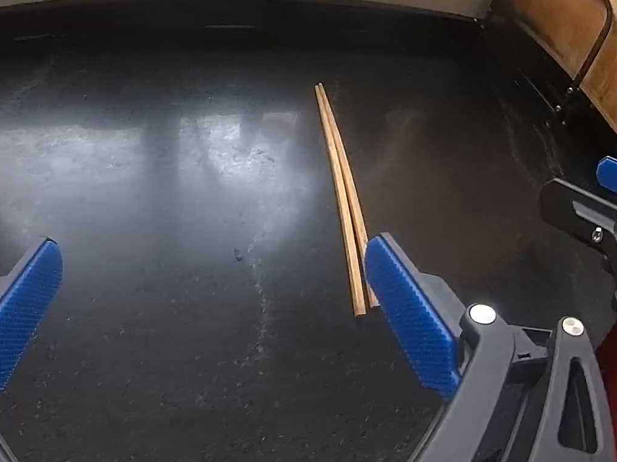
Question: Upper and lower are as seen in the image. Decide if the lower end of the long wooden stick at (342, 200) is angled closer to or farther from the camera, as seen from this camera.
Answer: Closer to the camera

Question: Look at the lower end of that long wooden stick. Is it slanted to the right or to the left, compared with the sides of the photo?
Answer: To the right

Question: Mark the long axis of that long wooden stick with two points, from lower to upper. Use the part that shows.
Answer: (360, 316) and (316, 85)

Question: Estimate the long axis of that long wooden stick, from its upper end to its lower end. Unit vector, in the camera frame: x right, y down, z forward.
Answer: x=0.10, y=0.87, z=-0.49

